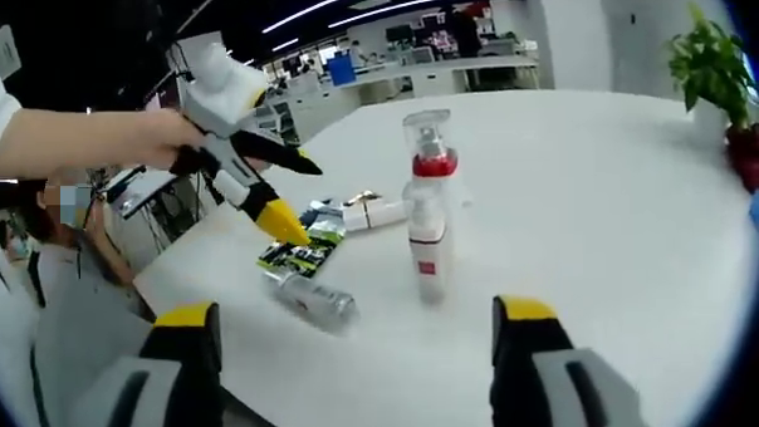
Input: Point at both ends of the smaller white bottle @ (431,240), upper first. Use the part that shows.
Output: (422,178) and (436,303)
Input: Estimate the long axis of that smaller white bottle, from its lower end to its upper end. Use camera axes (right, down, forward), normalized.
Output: x=-0.19, y=-0.89, z=-0.42
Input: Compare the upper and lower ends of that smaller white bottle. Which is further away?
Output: lower
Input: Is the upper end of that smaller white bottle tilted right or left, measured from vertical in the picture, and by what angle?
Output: 6 deg left
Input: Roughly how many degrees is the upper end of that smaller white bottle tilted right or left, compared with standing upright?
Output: 0 deg
